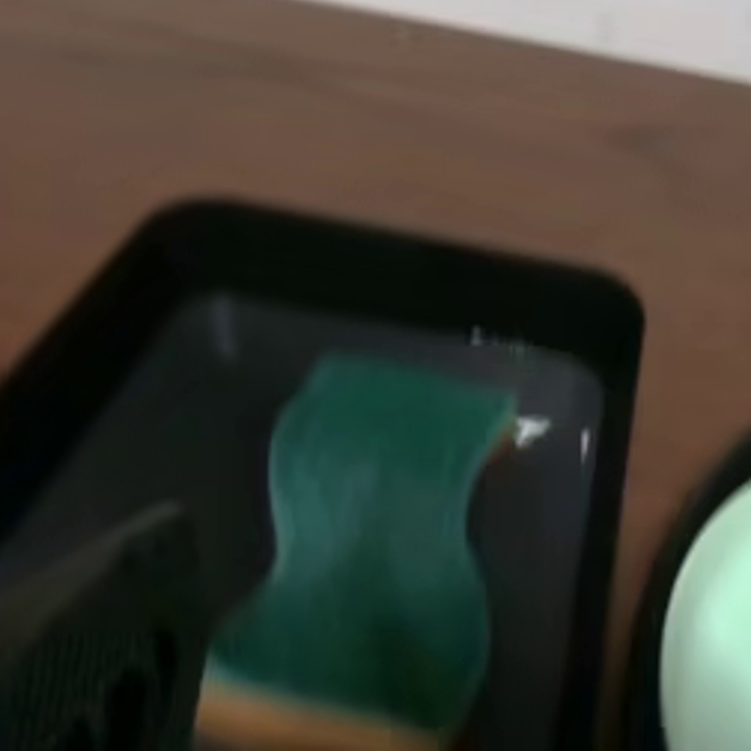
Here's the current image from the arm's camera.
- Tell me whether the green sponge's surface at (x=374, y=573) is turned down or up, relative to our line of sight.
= Up
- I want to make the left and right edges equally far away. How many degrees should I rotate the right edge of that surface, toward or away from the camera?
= Turn it 1° away from the camera
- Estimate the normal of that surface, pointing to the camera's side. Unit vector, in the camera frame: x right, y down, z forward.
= [0.00, -0.70, -0.71]
